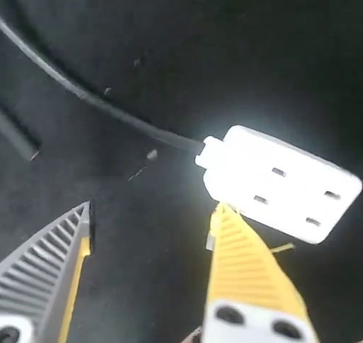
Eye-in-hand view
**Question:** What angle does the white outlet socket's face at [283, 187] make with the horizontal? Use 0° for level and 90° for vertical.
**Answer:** 9°

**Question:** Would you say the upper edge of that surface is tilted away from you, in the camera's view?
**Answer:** no

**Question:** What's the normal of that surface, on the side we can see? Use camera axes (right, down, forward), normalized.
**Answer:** x=-0.03, y=0.34, z=-0.94

